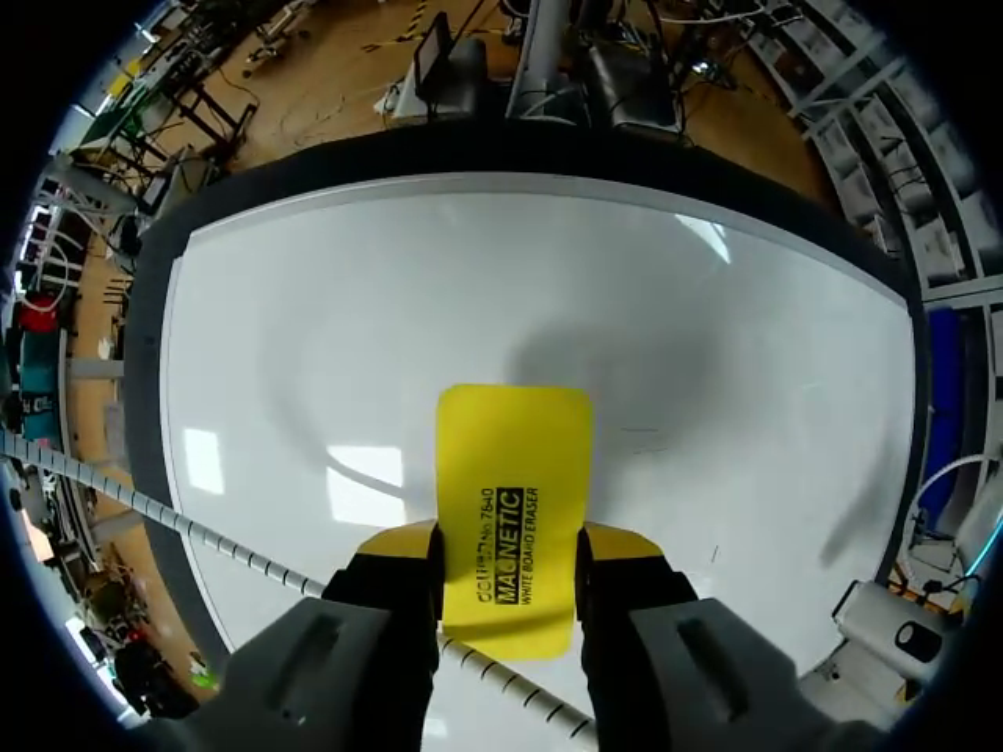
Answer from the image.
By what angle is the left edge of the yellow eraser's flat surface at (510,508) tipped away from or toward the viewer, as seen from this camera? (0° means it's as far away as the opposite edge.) toward the viewer by 2 degrees
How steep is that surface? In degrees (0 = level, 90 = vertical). 6 degrees
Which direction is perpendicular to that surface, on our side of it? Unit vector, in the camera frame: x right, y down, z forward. (0.01, -0.12, -0.99)
